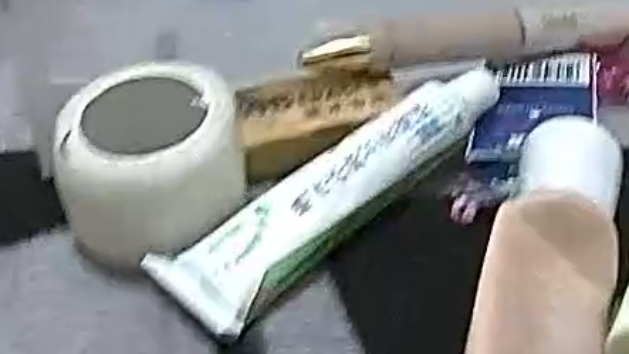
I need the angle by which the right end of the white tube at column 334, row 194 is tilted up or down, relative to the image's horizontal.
38 degrees up
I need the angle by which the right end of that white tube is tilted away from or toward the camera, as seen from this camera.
25 degrees away
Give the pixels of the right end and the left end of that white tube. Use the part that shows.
column 492, row 73 and column 181, row 319
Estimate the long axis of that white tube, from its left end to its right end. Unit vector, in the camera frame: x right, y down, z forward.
(0.73, -0.56, 0.40)
